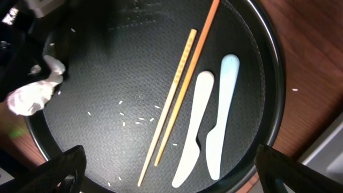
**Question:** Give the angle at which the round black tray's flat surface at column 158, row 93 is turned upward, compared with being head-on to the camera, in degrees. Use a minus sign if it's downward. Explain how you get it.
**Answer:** Normal (right, down, forward): x=-0.14, y=0.14, z=-0.98
Result: -7

